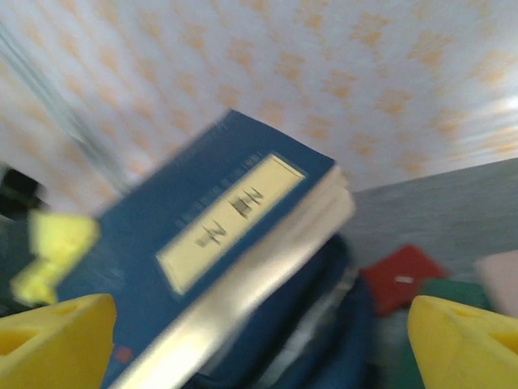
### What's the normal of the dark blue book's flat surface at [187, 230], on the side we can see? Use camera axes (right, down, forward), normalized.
(-0.42, -0.55, -0.73)

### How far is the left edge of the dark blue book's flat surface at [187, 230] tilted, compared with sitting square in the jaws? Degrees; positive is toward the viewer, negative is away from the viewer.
-24

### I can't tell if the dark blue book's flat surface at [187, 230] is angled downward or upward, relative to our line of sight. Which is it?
upward

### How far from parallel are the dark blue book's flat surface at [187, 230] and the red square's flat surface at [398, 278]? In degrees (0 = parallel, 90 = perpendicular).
20 degrees

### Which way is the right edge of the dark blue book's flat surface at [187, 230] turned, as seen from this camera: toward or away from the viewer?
toward the viewer

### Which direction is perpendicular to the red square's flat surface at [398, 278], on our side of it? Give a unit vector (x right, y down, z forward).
(-0.48, -0.75, -0.46)

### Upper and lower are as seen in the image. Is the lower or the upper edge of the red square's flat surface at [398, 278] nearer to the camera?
the lower edge

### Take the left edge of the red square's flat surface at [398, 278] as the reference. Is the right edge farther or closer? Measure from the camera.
closer

